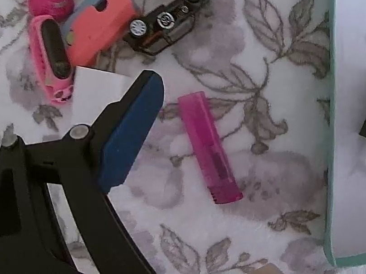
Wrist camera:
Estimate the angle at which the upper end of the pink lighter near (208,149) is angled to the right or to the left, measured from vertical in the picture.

20° to the left

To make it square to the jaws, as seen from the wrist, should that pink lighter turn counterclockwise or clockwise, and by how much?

turn it 24° clockwise

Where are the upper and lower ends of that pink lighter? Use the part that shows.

(189,93) and (230,203)

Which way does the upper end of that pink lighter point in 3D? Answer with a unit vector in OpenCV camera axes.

(-0.29, -0.96, -0.04)

